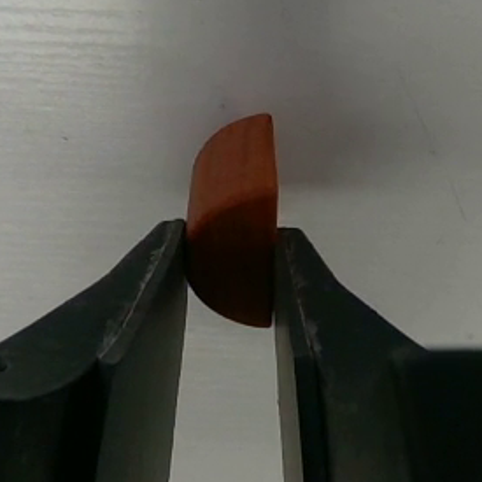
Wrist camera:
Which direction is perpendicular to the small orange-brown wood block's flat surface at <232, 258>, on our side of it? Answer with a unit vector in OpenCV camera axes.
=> (0.01, 0.55, -0.83)
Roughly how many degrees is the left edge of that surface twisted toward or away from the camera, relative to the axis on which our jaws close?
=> 2° toward the camera
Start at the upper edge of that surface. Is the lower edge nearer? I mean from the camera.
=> no
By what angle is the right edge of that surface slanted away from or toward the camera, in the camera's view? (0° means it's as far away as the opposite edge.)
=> 0°
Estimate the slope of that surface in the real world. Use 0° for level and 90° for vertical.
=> 3°
